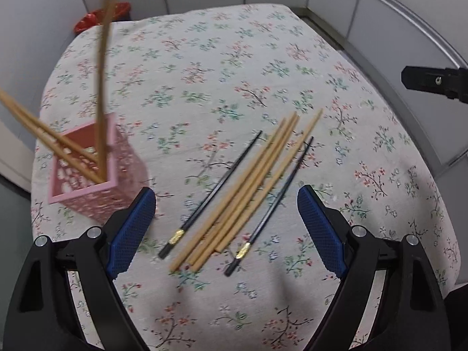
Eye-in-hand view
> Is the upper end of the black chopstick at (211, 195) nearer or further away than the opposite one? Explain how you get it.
Ends: upper (262, 130); lower (159, 257)
Axis, lower to upper (right, down, forward): [0.58, -0.75, 0.31]
Result: Further away.
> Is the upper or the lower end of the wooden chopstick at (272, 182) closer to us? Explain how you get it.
Ends: lower (216, 251); upper (321, 108)
Axis, upper to lower (right, down, forward): [-0.62, 0.72, -0.30]
Result: The lower end.
